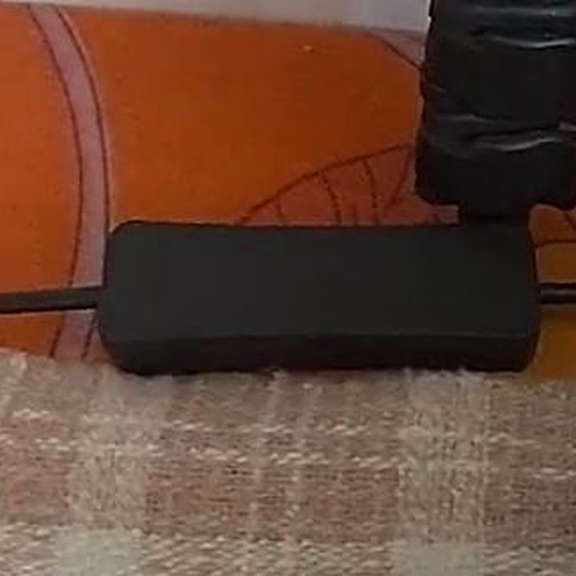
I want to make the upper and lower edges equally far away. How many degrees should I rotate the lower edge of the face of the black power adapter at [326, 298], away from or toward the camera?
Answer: Turn it away from the camera by 32°.
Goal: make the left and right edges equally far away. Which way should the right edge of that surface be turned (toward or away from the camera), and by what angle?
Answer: Turn it away from the camera by 3°.
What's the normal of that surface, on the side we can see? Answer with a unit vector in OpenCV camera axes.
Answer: [-0.07, -0.54, -0.84]
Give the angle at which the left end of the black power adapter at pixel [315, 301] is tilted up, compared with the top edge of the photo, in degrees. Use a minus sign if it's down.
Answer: 0
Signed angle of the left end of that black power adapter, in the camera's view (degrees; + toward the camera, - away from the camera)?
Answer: -3
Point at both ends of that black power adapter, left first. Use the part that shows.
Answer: [93, 299] and [541, 301]
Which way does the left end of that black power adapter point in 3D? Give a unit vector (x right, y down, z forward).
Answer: [-1.00, 0.00, 0.08]
